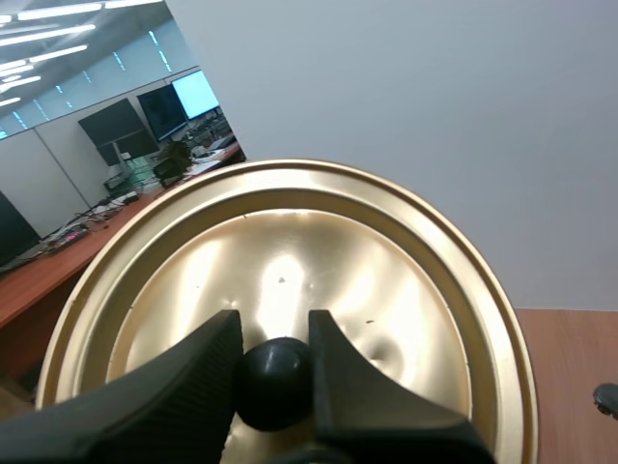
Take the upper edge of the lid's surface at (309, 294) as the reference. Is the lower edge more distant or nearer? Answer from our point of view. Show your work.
Normal (right, down, forward): x=-0.10, y=-0.33, z=-0.94
Result: Nearer
